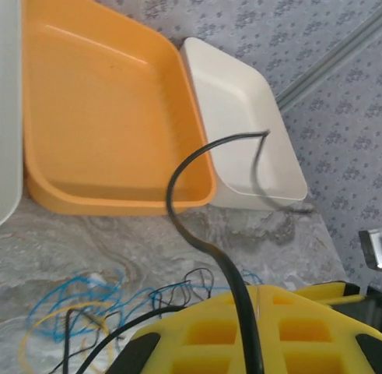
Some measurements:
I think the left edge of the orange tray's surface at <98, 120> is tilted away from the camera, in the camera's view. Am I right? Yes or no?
no

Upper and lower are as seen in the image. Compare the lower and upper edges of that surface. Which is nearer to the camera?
lower

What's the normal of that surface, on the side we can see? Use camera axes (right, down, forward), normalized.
x=0.55, y=-0.44, z=-0.71

